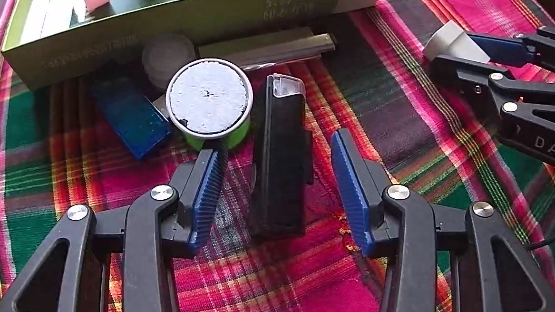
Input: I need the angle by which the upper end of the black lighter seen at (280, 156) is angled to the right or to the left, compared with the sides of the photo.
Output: Right by 1 degree.
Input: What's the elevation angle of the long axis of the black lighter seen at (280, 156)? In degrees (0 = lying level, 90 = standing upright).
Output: 2 degrees.
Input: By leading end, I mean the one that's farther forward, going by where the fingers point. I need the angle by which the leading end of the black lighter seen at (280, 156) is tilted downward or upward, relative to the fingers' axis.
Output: Up by 38 degrees.
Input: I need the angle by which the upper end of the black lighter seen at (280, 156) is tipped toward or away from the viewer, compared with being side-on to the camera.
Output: Away by 20 degrees.
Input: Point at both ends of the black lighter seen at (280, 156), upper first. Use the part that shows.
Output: (281, 74) and (277, 239)
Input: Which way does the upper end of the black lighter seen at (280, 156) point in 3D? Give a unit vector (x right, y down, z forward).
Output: [0.03, -0.95, 0.32]
